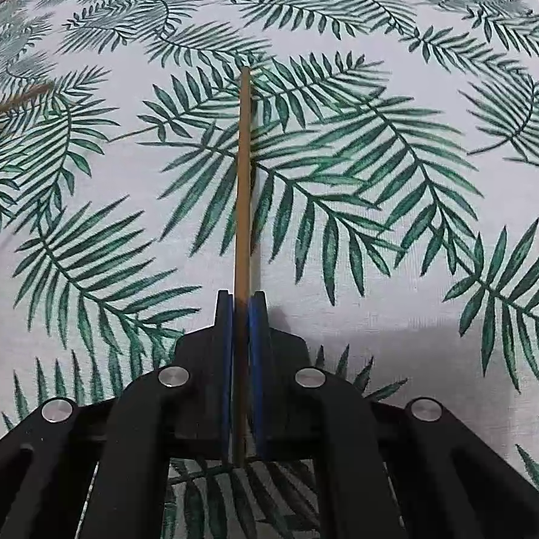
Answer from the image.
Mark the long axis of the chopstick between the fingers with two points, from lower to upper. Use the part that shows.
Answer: (239, 466) and (245, 67)
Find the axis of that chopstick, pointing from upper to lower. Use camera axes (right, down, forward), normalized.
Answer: x=0.03, y=0.87, z=-0.49
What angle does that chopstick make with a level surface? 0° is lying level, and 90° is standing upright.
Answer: 2°
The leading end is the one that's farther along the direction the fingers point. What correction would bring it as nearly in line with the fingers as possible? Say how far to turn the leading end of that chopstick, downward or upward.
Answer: turn it 37° down
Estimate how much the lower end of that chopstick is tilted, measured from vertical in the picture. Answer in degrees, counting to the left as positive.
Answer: 1
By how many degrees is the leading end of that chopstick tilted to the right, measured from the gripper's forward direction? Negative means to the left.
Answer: 1
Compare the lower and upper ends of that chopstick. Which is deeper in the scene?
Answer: upper
